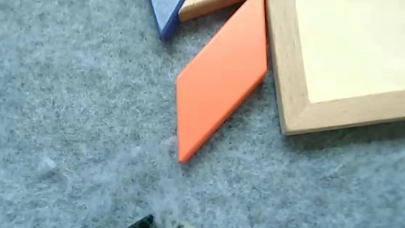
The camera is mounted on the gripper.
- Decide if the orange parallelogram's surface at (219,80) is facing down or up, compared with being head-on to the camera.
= up
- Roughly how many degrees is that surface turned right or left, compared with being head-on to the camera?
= left by 1°
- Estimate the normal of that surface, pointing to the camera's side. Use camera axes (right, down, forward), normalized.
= x=-0.06, y=-0.24, z=-0.97
